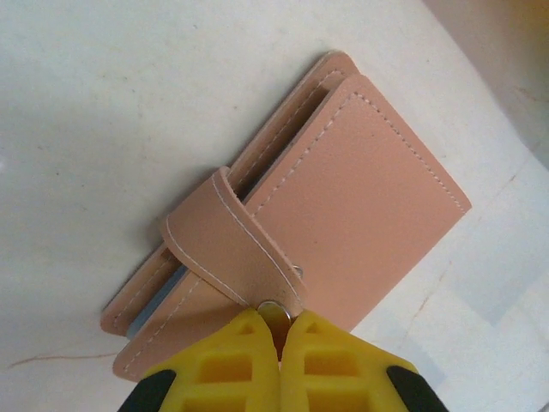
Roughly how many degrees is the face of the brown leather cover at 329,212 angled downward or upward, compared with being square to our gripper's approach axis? 2 deg down
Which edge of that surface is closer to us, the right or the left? Left
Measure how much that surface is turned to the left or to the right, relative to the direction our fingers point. 20 deg right
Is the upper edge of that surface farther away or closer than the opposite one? Closer
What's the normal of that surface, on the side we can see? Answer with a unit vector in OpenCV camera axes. (0.34, 0.43, -0.84)
